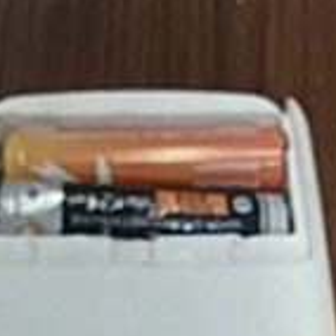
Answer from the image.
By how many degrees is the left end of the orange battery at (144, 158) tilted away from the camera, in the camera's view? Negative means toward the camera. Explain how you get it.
Ends: left (3, 155); right (285, 160)
Axis, right to left (right, down, forward): [-1.00, -0.02, 0.01]
Result: 2

